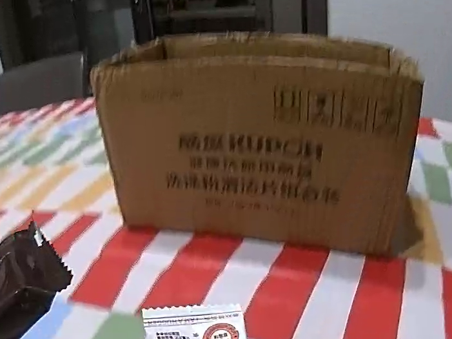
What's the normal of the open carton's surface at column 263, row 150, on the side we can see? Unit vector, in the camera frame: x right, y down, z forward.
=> x=-0.27, y=0.47, z=-0.84
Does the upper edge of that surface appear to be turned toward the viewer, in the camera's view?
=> Yes
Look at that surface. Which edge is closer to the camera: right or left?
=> The right edge
